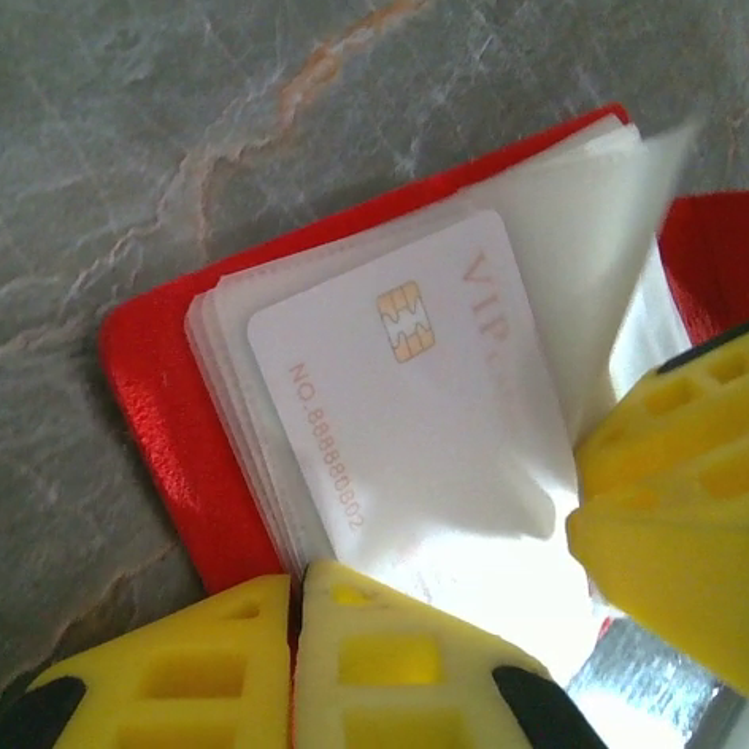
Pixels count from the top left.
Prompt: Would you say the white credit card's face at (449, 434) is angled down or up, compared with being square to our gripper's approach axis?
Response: up

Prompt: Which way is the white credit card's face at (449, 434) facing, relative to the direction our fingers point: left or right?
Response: right

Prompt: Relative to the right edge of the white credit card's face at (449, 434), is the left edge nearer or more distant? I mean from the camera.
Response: nearer

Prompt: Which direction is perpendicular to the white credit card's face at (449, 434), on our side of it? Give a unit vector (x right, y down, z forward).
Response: [0.63, -0.07, -0.77]

